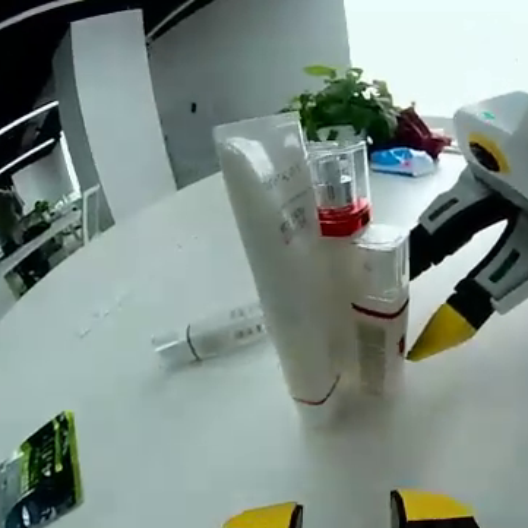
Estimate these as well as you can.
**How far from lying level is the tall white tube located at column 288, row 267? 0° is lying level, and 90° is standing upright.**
86°

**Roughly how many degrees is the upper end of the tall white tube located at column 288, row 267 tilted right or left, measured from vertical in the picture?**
Left by 11°

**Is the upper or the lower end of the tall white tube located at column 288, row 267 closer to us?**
The upper end

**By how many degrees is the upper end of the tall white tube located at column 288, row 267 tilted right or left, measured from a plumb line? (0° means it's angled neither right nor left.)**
Right by 1°

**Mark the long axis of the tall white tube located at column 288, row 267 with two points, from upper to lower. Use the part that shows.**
column 261, row 116 and column 320, row 420

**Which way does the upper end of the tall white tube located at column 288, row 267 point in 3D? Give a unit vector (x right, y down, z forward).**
x=-0.22, y=-0.89, z=-0.39

